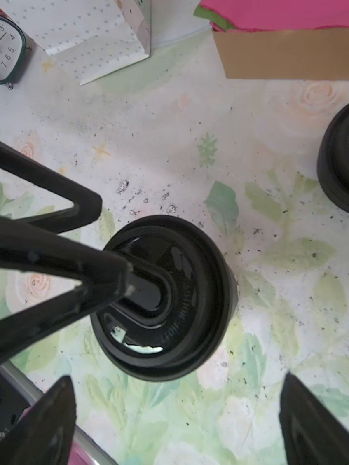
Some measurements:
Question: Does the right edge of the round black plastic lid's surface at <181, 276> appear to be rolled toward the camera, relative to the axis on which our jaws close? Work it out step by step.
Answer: Normal (right, down, forward): [-0.33, -0.25, -0.91]
Line between the fingertips: [1.00, 0.01, -0.02]
Result: yep

